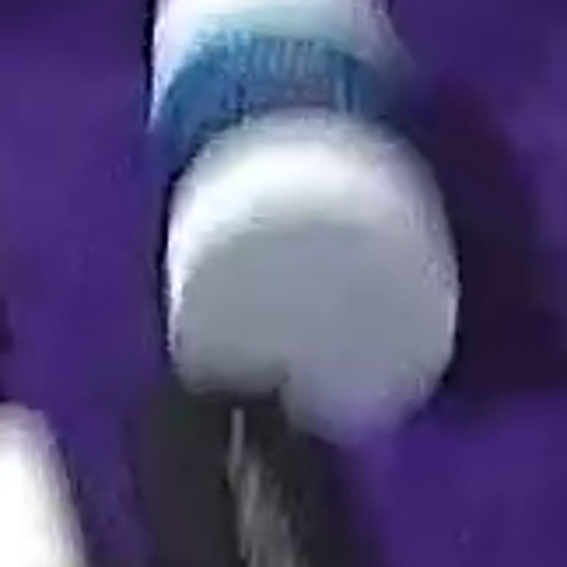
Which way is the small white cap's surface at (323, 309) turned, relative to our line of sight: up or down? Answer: Down.
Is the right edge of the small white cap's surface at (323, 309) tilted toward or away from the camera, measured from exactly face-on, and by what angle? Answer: 5° away.
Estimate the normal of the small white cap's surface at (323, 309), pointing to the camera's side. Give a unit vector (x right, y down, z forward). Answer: (0.06, 0.49, -0.87)
